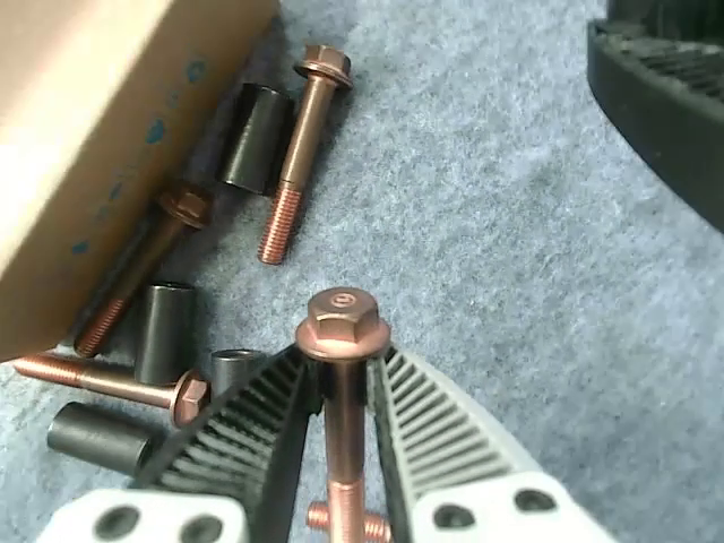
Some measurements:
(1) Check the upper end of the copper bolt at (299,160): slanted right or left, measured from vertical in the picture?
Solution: right
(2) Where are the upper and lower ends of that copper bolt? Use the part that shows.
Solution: (331,47) and (269,264)
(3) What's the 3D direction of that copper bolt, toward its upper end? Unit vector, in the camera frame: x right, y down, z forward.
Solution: (0.30, -0.94, -0.14)
